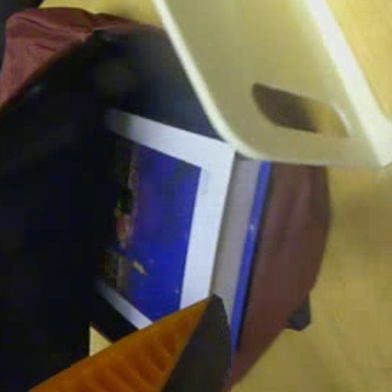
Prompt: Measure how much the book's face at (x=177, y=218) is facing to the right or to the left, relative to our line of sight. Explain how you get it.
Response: Normal (right, down, forward): [-0.73, 0.06, -0.68]
Result: left by 50 deg

